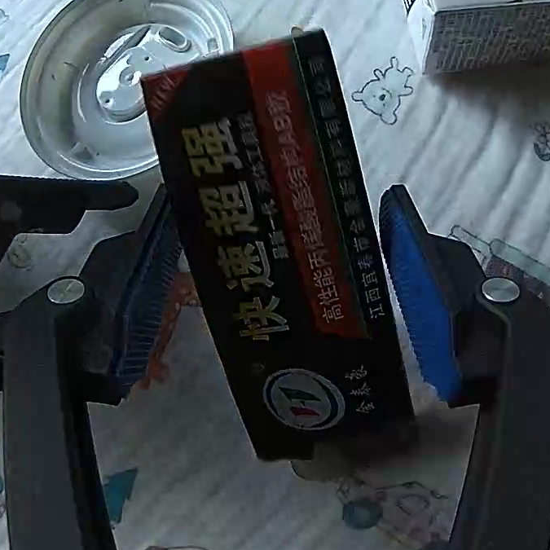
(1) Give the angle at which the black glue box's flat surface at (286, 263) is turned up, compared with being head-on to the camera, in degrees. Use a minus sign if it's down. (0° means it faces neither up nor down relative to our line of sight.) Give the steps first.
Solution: Normal (right, down, forward): [-0.04, 0.39, -0.92]
Result: -22
